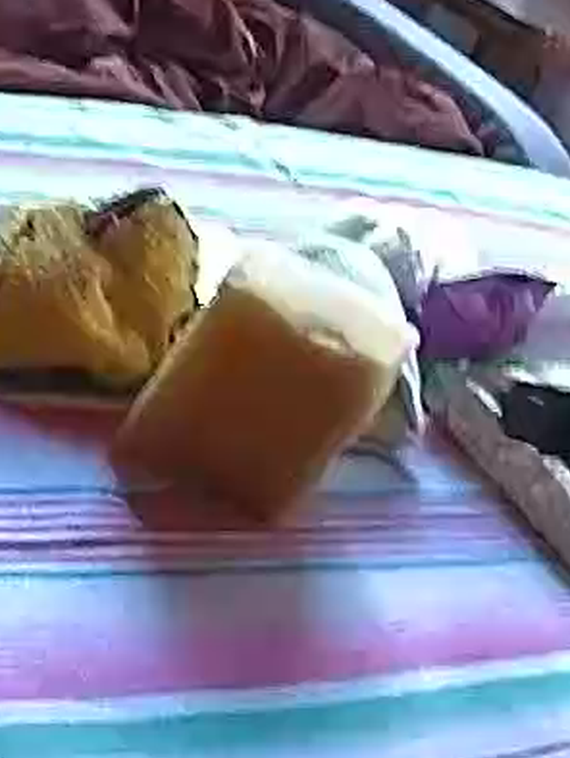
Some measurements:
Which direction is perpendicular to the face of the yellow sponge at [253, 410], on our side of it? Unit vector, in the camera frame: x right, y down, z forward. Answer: x=-0.16, y=0.38, z=-0.91
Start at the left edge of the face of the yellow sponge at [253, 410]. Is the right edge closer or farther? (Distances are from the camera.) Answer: Closer.
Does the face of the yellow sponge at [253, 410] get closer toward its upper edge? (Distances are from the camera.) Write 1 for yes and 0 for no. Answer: 1
